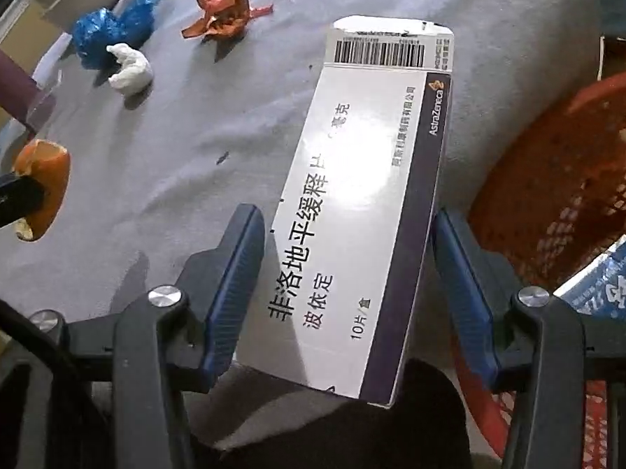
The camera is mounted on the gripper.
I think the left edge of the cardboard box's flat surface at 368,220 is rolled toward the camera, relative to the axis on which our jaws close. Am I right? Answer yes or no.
no
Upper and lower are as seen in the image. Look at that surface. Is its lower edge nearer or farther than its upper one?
nearer
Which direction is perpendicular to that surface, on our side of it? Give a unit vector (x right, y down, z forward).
x=-0.24, y=-0.24, z=-0.94
